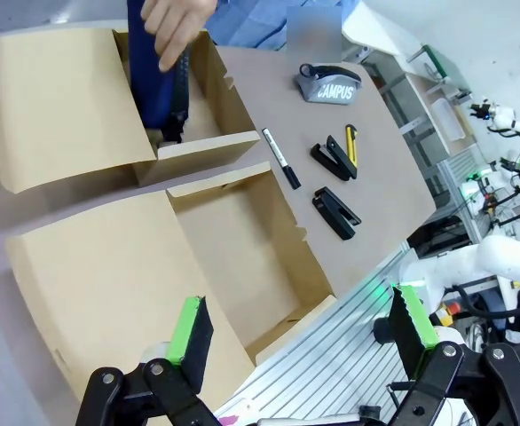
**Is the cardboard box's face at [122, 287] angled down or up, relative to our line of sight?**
Up.

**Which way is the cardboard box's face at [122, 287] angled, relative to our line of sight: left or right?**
Right.

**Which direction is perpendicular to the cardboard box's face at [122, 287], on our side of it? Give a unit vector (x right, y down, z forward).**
x=0.65, y=-0.41, z=-0.64

